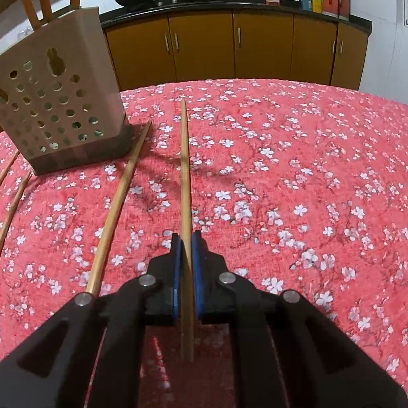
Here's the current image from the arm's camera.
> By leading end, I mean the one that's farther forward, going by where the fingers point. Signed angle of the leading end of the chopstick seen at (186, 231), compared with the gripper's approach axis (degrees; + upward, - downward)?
35
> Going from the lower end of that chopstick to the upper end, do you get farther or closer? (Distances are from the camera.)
farther
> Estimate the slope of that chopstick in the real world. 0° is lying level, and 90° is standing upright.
0 degrees
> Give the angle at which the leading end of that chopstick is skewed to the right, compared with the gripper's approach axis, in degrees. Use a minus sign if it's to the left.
-1
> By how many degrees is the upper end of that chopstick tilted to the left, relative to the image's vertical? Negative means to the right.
1
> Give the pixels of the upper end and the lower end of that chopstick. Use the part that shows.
(183, 98) and (189, 361)
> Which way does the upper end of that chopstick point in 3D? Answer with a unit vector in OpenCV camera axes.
x=-0.07, y=-0.81, z=0.58
